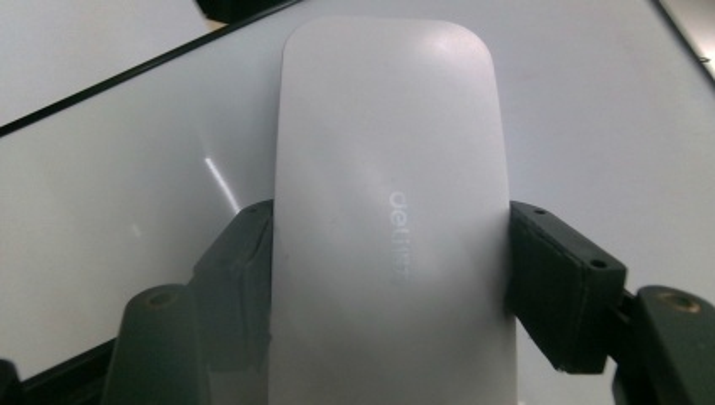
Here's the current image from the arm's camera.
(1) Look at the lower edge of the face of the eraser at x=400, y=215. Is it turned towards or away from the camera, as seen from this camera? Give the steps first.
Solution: Normal (right, down, forward): [0.07, -0.22, -0.97]
Result: Towards the camera
